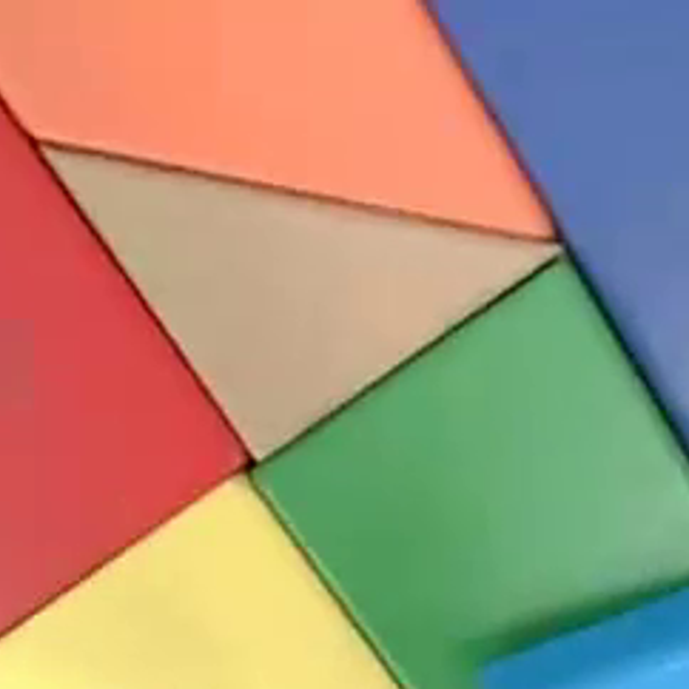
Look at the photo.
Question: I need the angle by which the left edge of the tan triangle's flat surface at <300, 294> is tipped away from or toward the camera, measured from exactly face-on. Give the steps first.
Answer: Normal (right, down, forward): (-0.02, 0.19, -0.98)
Result: Away from the camera by 3 degrees.

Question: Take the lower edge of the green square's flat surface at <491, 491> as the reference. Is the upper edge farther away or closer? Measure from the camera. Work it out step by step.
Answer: Normal (right, down, forward): (-0.01, 0.24, -0.97)
Result: Closer.

